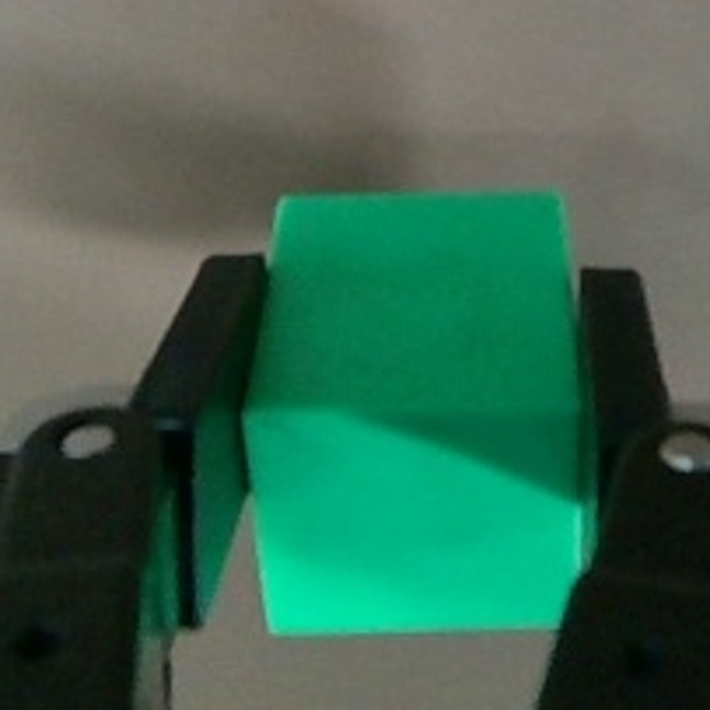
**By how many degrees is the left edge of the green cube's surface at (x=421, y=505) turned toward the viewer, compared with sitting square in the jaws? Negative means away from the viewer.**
-1

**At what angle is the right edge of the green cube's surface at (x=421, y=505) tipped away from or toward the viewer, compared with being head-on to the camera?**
5° toward

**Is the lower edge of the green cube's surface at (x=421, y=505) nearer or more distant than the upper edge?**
More distant

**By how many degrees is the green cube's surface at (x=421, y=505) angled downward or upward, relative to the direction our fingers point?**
14° down

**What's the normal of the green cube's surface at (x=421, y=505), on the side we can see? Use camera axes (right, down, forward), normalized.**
x=-0.10, y=0.62, z=-0.78

